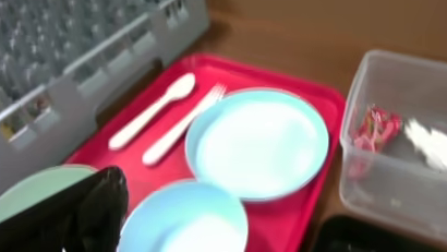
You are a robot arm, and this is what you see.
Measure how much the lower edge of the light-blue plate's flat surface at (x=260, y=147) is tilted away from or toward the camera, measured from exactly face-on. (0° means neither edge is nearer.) 39° toward.
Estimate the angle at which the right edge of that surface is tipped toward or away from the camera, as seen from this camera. 3° toward.
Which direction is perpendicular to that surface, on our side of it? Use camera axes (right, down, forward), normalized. x=-0.10, y=-0.67, z=-0.73
